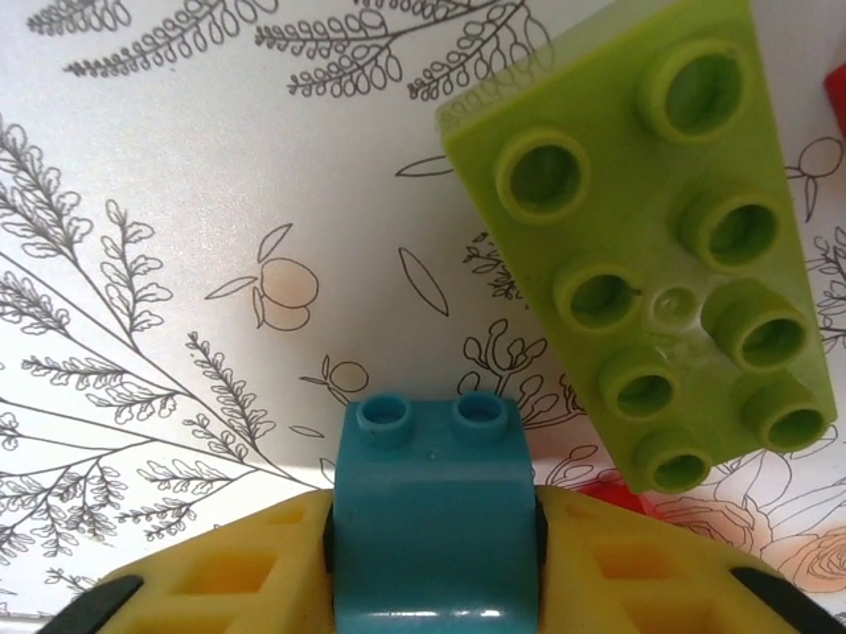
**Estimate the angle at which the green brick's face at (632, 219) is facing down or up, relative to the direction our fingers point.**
5° down

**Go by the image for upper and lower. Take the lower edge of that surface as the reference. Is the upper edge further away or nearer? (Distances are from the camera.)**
nearer

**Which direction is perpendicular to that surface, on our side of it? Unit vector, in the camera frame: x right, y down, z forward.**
[0.02, 0.49, -0.87]

